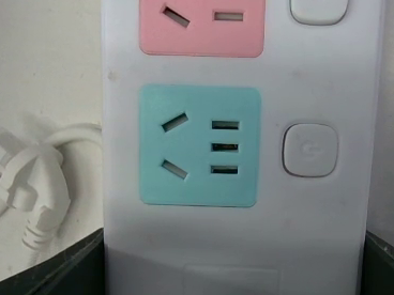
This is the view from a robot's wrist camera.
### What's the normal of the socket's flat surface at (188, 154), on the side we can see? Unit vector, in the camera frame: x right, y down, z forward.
(-0.11, 0.07, -0.99)

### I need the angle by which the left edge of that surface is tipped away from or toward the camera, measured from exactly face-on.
Away from the camera by 7 deg

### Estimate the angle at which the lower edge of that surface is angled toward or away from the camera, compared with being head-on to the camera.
Away from the camera by 5 deg

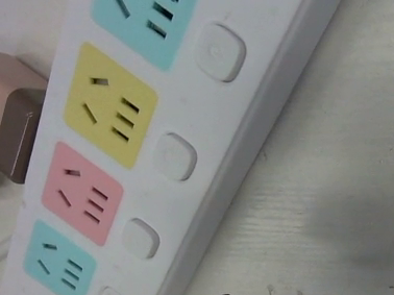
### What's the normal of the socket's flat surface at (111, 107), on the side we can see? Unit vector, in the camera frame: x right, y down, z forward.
(-0.55, 0.17, -0.82)

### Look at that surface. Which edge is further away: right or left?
The left edge

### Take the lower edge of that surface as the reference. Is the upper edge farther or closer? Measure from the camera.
Closer

